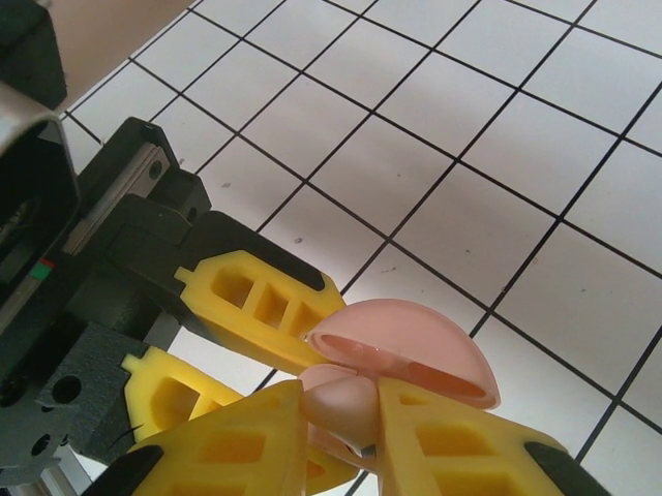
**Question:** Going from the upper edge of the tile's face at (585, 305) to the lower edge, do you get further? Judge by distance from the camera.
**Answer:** Nope

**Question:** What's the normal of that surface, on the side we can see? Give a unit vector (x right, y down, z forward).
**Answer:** (-0.16, -0.39, -0.90)

